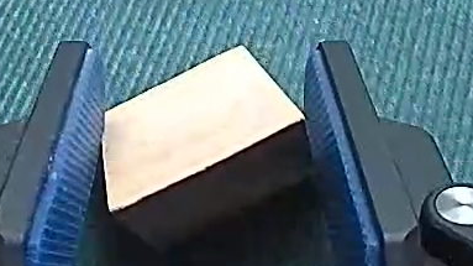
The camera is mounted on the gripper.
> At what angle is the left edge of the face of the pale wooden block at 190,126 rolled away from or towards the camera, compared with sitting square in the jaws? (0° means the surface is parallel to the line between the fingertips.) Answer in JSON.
{"direction": "away", "degrees": 24}
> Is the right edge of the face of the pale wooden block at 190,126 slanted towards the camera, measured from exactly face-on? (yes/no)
Yes
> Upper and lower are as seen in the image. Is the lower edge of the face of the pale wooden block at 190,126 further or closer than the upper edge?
Closer
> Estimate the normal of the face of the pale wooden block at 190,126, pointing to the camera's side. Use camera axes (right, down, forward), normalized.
[-0.37, -0.57, -0.73]
